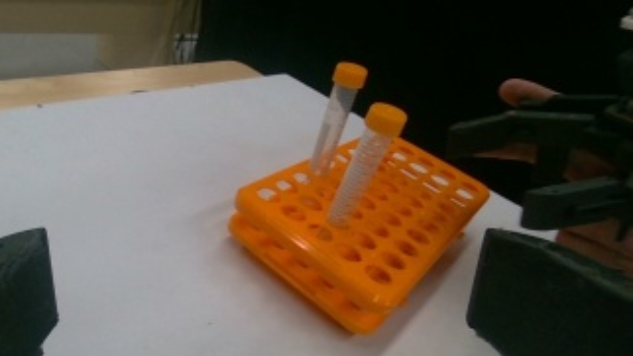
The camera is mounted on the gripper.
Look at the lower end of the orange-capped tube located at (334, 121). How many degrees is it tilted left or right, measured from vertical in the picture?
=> 19 deg left
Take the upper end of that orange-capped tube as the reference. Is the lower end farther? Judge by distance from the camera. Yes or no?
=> Yes
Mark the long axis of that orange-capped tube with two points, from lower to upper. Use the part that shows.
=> (316, 174) and (353, 64)
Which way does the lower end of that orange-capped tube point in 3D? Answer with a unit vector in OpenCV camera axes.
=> [-0.28, 0.85, 0.46]
